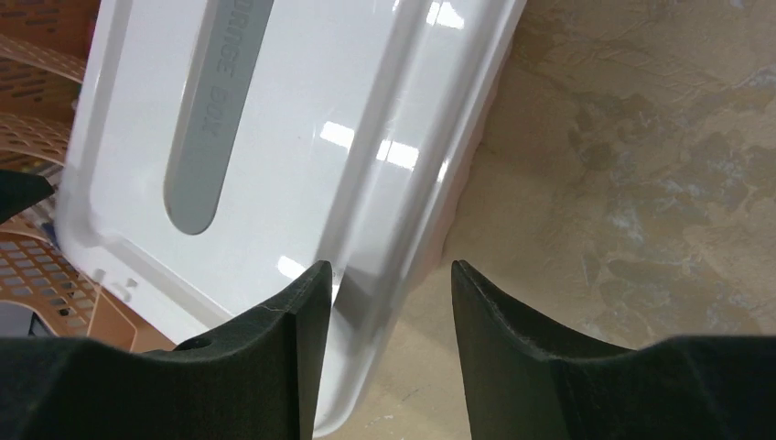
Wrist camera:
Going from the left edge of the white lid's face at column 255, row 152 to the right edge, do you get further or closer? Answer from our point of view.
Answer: closer
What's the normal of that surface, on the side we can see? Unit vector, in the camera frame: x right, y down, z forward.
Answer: [-0.46, 0.04, -0.89]
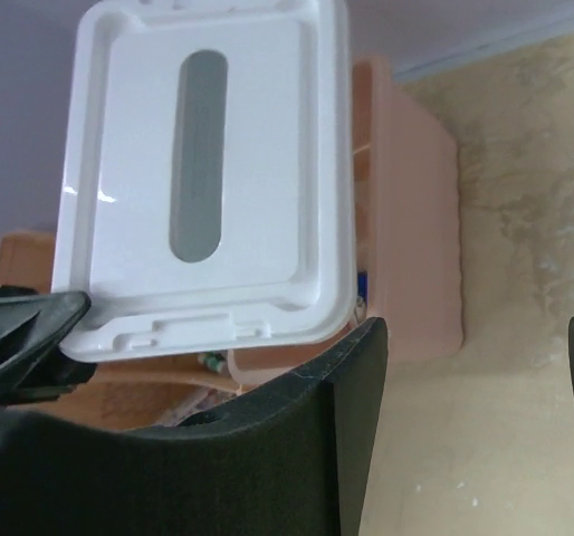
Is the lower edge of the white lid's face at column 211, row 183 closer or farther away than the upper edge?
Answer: closer
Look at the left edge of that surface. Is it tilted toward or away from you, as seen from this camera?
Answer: away
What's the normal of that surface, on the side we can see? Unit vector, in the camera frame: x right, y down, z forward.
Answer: [-0.42, -0.23, -0.88]
